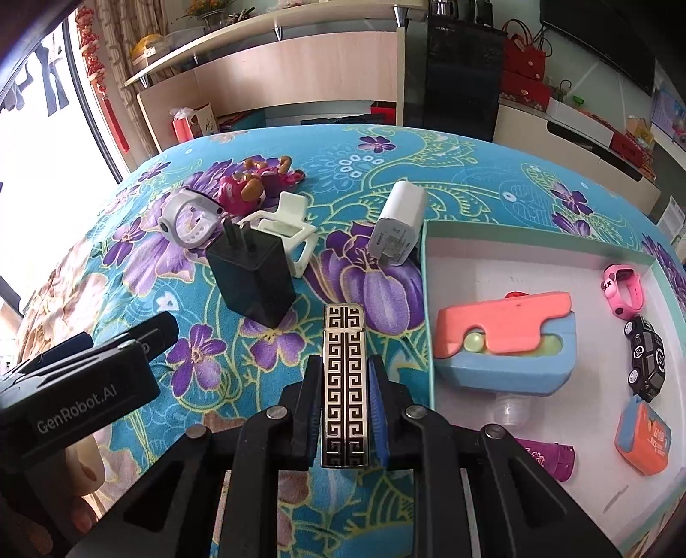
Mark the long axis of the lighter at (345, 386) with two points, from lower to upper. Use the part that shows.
(345, 468) and (345, 304)
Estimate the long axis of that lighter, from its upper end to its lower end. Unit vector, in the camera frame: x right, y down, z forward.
[0.00, 0.73, -0.68]
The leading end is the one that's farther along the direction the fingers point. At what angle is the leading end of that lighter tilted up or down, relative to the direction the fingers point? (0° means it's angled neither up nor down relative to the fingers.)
35 degrees up.
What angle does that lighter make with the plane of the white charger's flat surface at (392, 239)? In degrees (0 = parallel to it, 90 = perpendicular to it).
66 degrees.
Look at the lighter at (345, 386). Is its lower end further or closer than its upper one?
Closer.
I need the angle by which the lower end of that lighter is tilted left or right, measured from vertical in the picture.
0 degrees.
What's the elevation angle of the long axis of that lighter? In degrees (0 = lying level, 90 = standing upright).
6 degrees.
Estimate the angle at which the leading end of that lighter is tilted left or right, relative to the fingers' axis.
0 degrees.
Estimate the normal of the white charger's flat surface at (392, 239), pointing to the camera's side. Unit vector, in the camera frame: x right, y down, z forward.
[-0.39, 0.73, -0.56]
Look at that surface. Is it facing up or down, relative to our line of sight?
Down.
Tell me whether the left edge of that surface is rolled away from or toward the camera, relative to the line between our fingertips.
Away.
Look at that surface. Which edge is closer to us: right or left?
Right.
